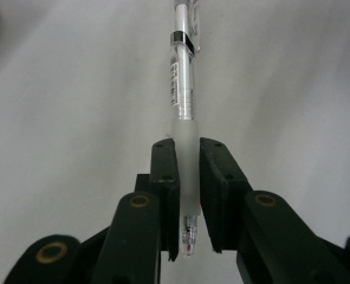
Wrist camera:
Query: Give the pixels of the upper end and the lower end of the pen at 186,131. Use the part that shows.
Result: 180,0 and 192,257
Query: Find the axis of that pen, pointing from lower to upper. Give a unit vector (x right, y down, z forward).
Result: x=-0.03, y=-0.97, z=0.22
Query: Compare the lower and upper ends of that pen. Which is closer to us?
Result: lower
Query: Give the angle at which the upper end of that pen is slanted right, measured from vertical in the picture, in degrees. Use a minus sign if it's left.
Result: -3
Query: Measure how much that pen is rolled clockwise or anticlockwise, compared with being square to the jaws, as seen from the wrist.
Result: anticlockwise by 2°
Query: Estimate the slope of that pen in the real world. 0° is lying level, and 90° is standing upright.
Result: 1°
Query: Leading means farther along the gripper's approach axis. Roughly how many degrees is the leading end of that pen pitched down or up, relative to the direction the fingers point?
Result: up by 60°
